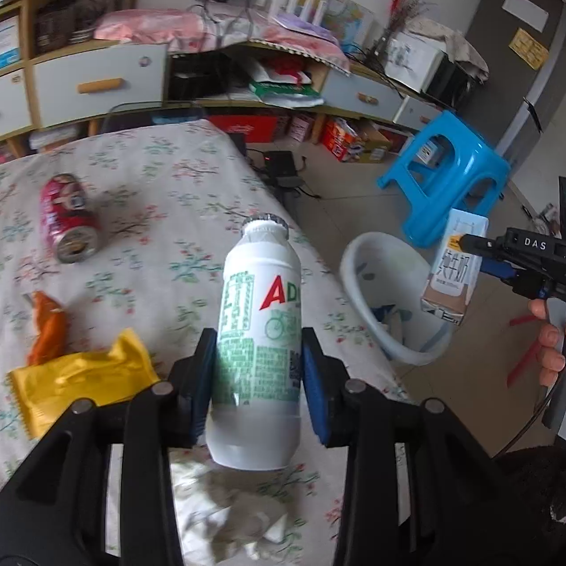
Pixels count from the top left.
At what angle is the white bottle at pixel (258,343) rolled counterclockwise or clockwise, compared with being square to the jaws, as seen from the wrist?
Clockwise by 5°.
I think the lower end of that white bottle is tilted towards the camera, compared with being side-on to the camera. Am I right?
Yep.
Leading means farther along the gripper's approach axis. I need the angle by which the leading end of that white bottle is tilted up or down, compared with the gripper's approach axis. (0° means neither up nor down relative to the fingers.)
Up by 49°.
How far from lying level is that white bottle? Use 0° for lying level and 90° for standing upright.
9°.
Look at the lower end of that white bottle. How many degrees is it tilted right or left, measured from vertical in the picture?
Left by 4°.
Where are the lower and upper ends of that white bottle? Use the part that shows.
(249,470) and (266,213)
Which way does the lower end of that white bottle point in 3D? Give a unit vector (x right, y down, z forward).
[-0.03, 0.92, -0.40]
